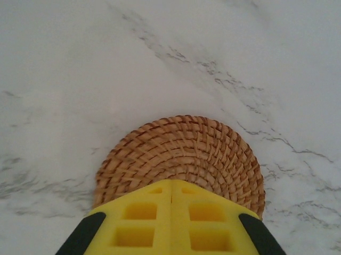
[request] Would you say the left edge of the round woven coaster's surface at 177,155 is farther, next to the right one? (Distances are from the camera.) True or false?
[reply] False.
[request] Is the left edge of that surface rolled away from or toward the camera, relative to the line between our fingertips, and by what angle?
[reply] 15 degrees toward the camera.
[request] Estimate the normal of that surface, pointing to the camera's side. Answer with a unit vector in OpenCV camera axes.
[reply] x=0.25, y=-0.02, z=-0.97
